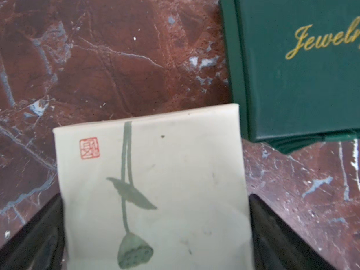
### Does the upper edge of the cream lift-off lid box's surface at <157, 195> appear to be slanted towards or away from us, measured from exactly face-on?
towards

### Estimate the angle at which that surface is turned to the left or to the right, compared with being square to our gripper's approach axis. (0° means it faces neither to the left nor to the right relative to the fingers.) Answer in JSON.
{"direction": "left", "degrees": 2}

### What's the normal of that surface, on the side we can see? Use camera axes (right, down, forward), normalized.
x=0.07, y=0.11, z=-0.99

